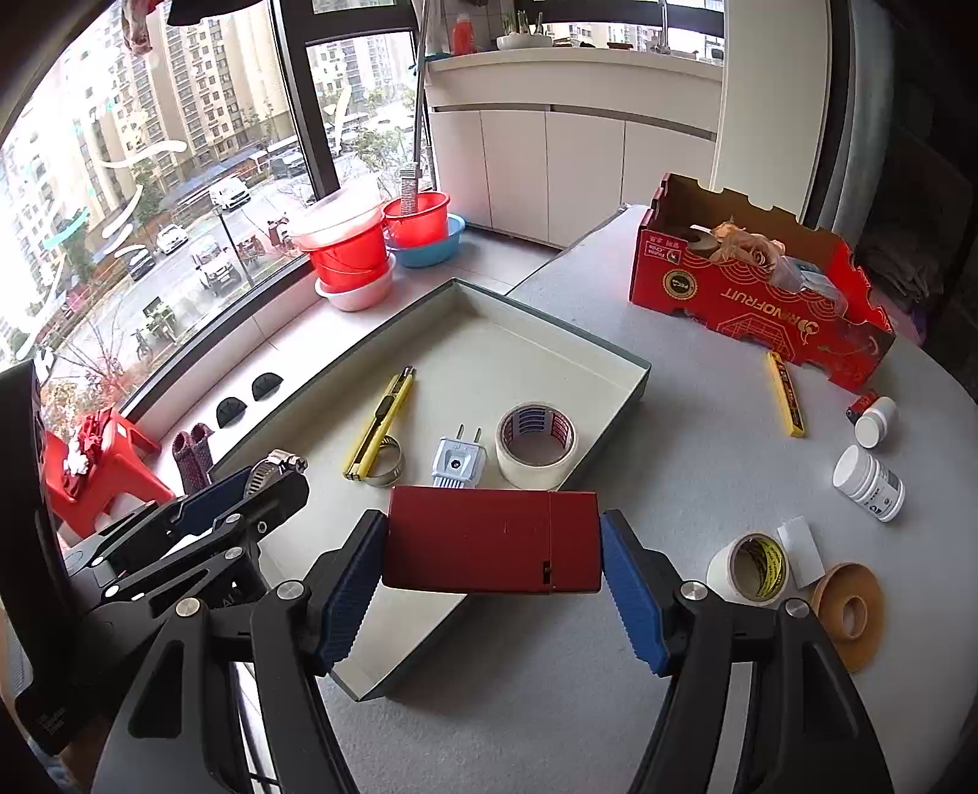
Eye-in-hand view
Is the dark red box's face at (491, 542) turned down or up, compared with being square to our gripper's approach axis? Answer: Up
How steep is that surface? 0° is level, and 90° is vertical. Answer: 8 degrees
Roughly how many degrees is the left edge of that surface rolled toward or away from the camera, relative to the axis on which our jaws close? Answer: 1 degree away
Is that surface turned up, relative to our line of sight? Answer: Yes
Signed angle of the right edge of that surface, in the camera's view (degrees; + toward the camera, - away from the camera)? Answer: 1
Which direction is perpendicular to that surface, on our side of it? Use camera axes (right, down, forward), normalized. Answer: (-0.03, -0.54, -0.84)
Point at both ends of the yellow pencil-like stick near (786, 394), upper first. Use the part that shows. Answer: (772, 350) and (797, 438)
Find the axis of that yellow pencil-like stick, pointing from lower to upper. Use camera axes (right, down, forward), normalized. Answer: (0.26, -0.76, 0.60)
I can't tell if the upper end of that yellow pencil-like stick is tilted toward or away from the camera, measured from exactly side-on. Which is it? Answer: Away
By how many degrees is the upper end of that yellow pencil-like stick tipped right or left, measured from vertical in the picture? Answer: 16 degrees left
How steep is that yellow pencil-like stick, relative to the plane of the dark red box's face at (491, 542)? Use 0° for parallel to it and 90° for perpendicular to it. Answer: 6 degrees
